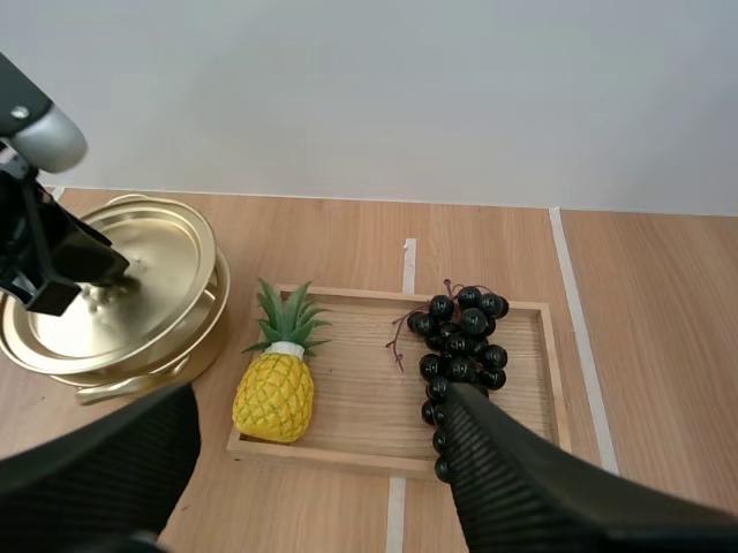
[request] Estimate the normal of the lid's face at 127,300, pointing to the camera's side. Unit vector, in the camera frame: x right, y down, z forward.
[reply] x=-0.06, y=-0.61, z=-0.79
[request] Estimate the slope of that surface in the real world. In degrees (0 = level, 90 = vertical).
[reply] 1°
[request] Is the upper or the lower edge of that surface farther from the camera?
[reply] the upper edge
